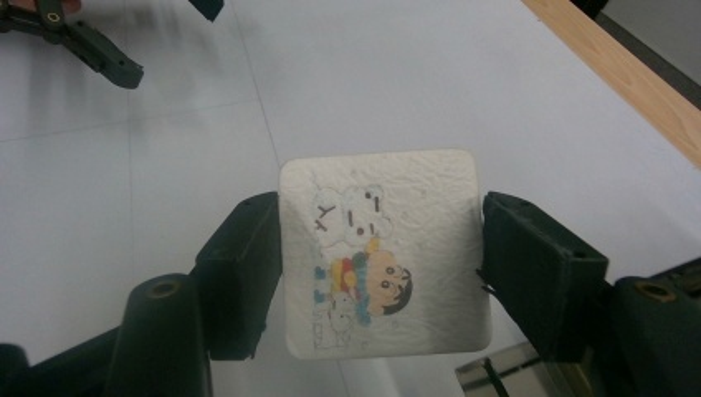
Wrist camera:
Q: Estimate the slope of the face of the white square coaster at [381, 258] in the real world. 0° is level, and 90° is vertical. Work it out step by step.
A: Normal (right, down, forward): [0.00, -0.17, -0.99]
Up: [0.09, -0.53, -0.84]
Result: 23 deg
